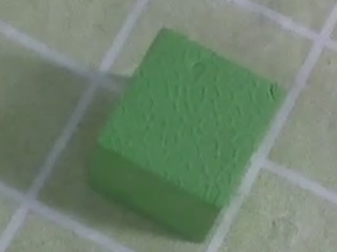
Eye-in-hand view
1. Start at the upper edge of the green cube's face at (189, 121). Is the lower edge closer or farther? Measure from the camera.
Closer
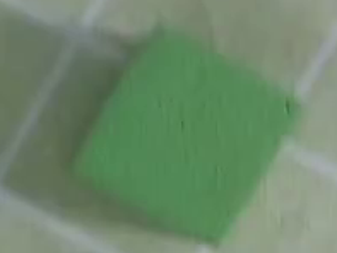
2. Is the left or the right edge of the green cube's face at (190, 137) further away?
The right edge
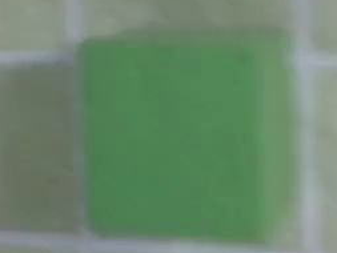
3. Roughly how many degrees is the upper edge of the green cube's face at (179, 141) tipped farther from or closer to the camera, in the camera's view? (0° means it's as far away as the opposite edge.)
5 deg closer to the camera
